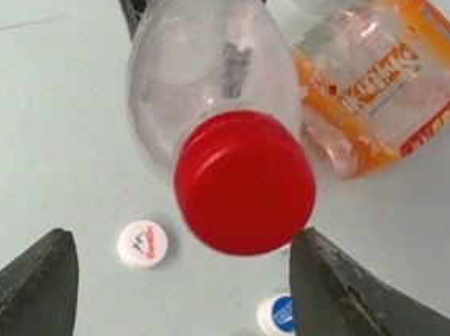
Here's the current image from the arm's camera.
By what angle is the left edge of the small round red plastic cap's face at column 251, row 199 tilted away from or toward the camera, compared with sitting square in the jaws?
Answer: toward by 7 degrees
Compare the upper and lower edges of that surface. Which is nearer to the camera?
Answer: upper
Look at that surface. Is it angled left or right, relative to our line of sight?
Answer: right
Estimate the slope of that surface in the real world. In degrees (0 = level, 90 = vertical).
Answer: 40 degrees
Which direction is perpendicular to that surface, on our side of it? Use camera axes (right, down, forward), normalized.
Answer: (0.17, 0.33, -0.93)
